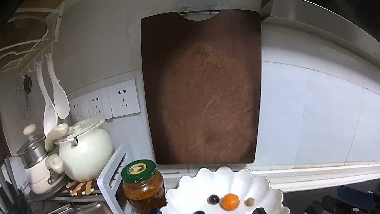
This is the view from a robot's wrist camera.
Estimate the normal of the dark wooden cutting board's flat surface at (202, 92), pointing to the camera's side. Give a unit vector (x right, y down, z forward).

(-0.11, 0.21, -0.97)

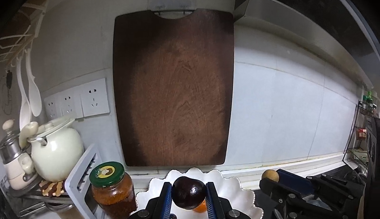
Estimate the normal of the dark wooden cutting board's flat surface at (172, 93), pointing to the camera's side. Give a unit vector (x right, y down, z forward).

(0.08, 0.21, -0.97)

